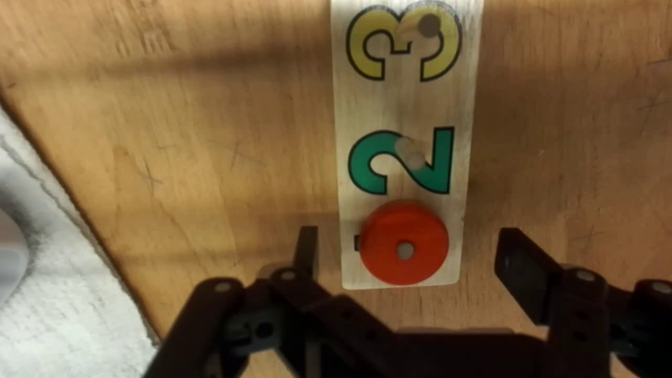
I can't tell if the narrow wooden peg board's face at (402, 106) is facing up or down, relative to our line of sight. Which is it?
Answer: Down
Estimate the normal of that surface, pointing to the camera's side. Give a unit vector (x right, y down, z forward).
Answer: x=0.00, y=0.34, z=-0.94
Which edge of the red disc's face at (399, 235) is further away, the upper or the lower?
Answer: Lower
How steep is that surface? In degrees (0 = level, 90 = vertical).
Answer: 4°
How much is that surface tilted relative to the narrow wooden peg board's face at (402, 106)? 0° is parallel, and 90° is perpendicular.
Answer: 3°
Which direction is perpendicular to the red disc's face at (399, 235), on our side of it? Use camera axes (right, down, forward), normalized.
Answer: x=-0.02, y=0.29, z=-0.96
